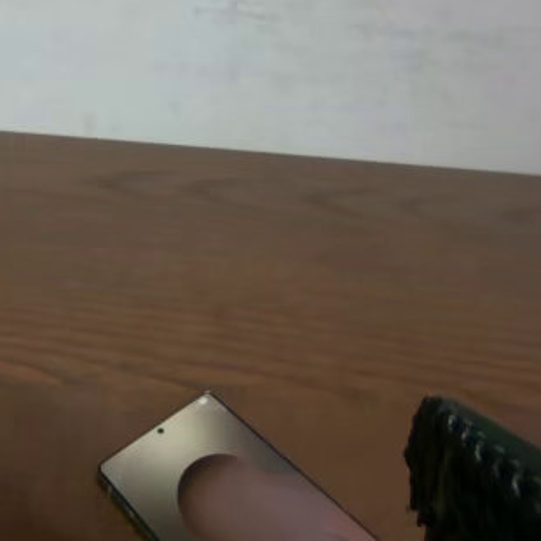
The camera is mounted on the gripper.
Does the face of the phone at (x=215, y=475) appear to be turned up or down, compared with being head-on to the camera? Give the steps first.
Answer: Normal (right, down, forward): [0.21, -0.77, -0.60]
Result: up
